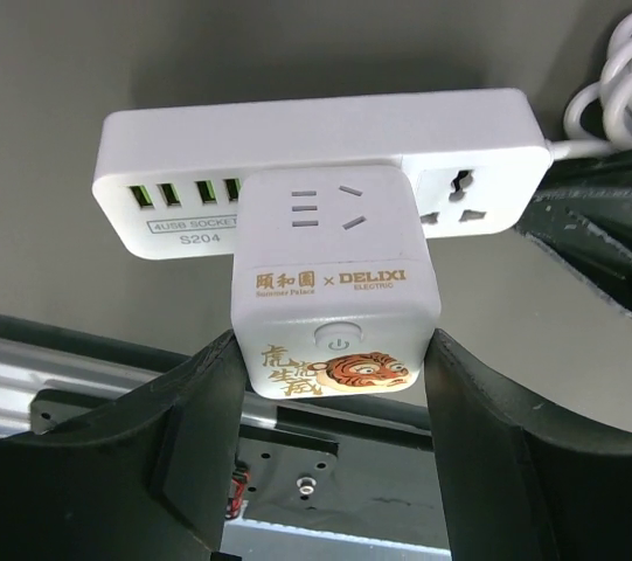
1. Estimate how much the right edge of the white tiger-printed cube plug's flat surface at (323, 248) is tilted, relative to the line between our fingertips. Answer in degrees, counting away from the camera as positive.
2
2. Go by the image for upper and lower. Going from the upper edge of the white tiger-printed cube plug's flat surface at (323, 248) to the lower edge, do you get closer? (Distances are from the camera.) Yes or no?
Yes.
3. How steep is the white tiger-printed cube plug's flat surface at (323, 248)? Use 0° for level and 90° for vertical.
66 degrees.
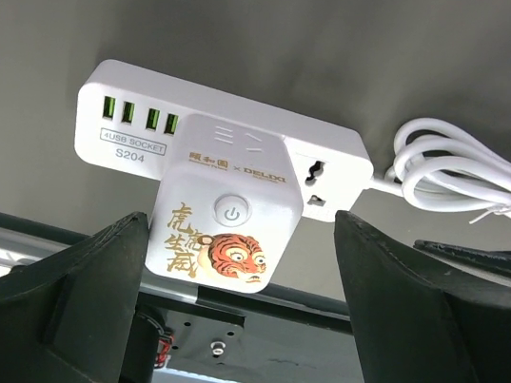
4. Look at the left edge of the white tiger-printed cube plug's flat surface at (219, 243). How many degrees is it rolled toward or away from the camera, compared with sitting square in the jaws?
Toward by 4 degrees.
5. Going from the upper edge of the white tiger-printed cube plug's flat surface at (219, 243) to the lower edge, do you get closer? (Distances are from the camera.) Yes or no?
No.
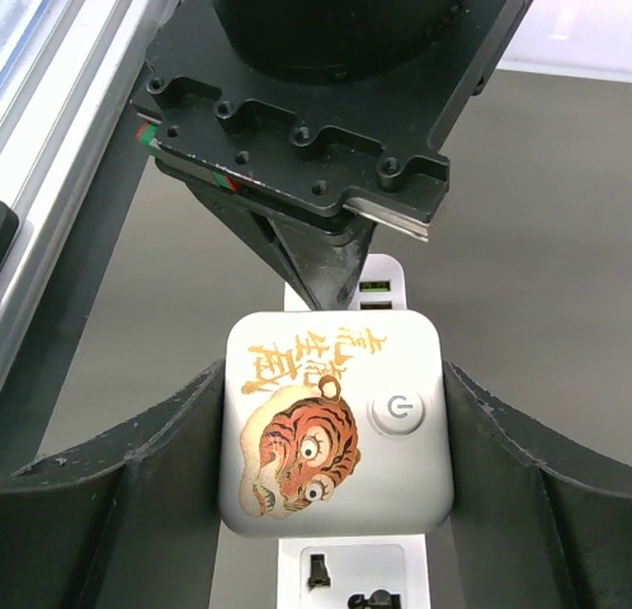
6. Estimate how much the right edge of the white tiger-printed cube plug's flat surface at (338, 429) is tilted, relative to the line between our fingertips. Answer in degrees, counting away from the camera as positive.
3
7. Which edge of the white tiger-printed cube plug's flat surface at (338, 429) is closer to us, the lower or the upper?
Lower.
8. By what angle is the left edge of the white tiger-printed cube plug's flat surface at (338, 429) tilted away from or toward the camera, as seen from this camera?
Toward by 2 degrees.
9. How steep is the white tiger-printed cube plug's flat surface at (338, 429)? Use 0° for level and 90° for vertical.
4 degrees.
